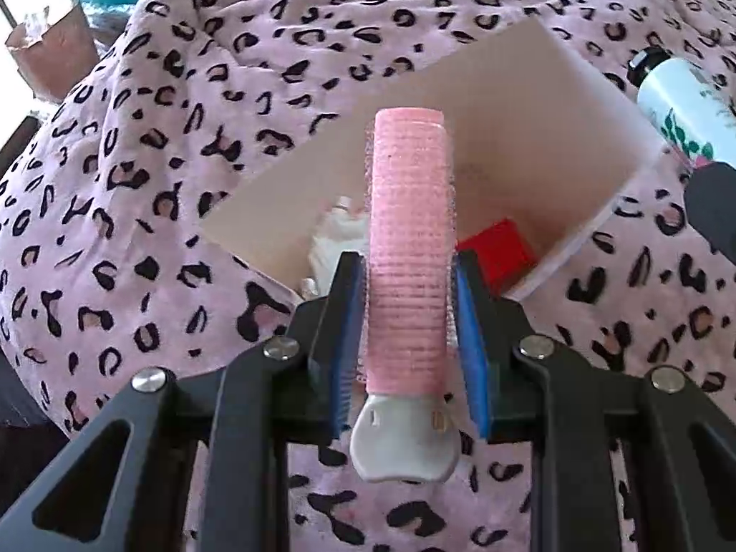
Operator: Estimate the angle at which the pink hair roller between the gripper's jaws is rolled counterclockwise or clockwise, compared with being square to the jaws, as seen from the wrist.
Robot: CW by 2°
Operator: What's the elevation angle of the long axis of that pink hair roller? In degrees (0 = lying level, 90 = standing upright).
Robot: 16°
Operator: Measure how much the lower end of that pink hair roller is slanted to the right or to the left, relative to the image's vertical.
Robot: left by 2°
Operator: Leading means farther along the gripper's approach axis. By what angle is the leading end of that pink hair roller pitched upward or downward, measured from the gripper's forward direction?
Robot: up by 57°
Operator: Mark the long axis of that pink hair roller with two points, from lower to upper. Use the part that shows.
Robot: (403, 482) and (413, 108)
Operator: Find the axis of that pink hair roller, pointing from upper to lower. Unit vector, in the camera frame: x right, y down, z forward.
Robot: (-0.04, 1.00, -0.02)
